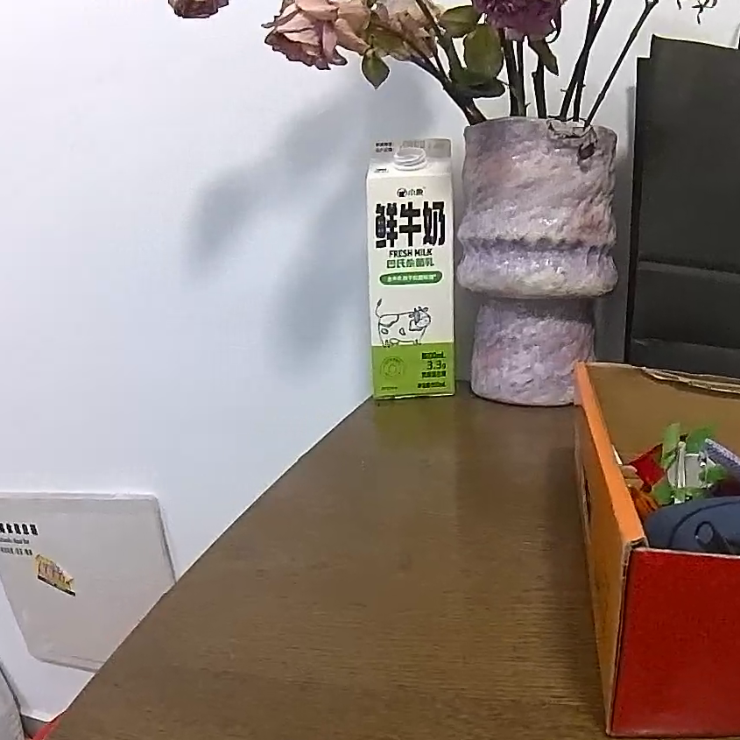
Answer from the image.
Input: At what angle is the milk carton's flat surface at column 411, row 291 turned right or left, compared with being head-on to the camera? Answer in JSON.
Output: {"direction": "left", "degrees": 2}
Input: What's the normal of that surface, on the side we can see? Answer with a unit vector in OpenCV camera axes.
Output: x=-0.08, y=0.20, z=-0.98
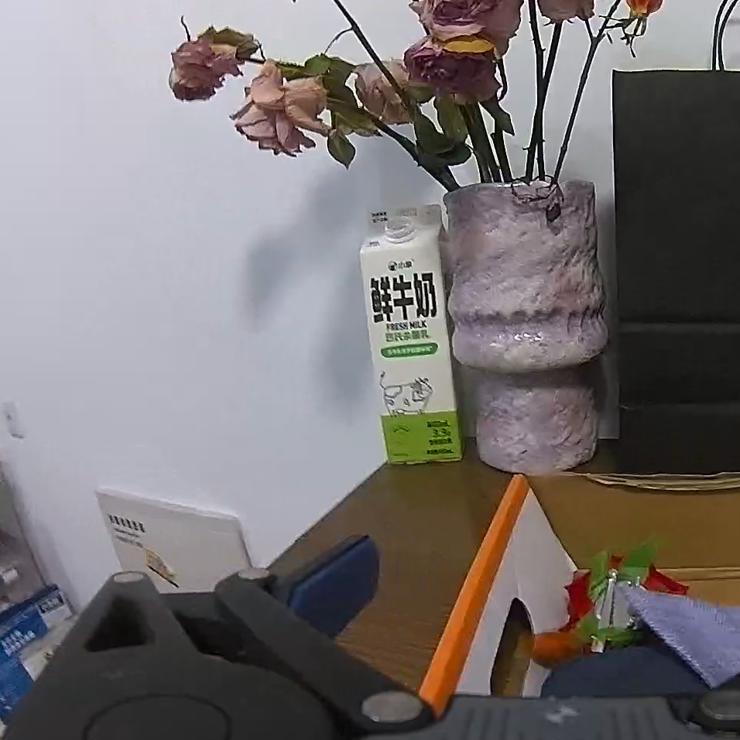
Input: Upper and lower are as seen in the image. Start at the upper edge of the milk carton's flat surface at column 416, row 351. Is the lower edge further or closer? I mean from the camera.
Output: further
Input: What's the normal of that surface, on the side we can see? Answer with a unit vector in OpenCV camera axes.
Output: x=-0.28, y=0.22, z=-0.94
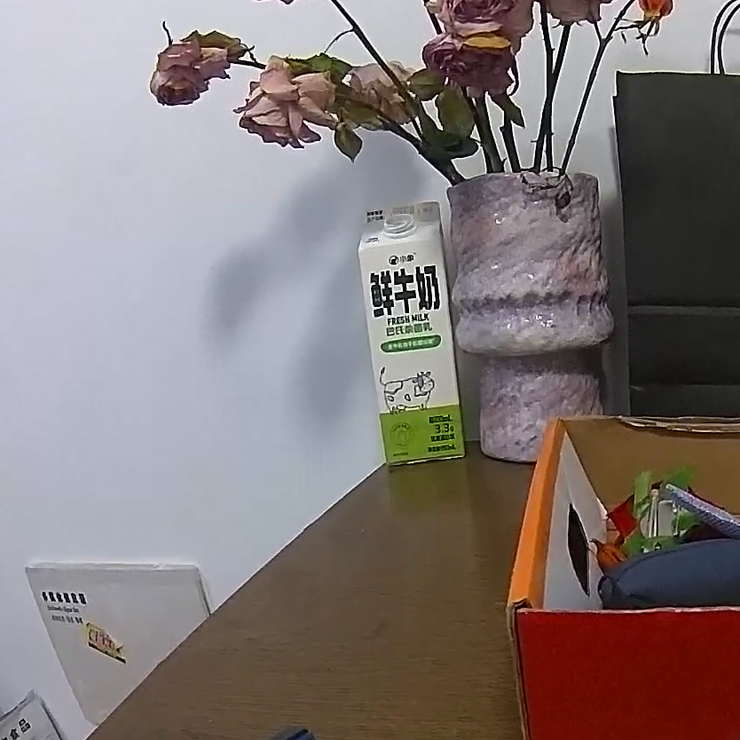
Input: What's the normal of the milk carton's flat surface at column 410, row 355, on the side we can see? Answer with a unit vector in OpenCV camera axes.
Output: x=-0.17, y=0.12, z=-0.98
